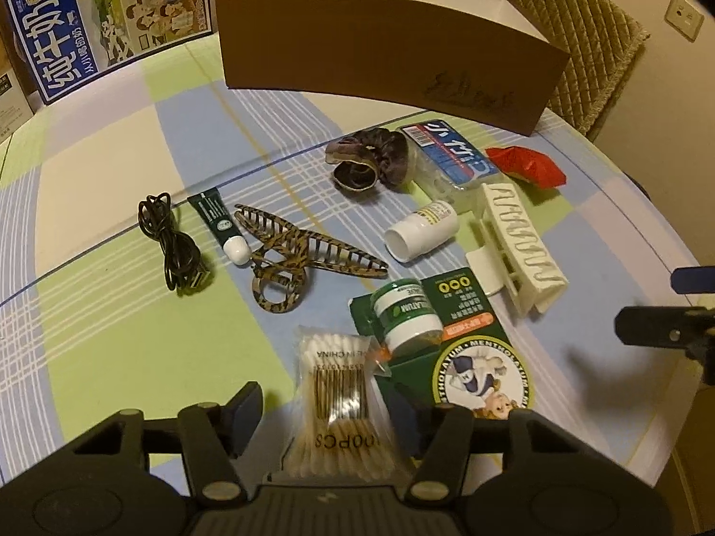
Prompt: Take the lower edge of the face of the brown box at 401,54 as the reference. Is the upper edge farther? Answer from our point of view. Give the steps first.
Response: Normal (right, down, forward): x=-0.11, y=0.84, z=-0.52
Result: No

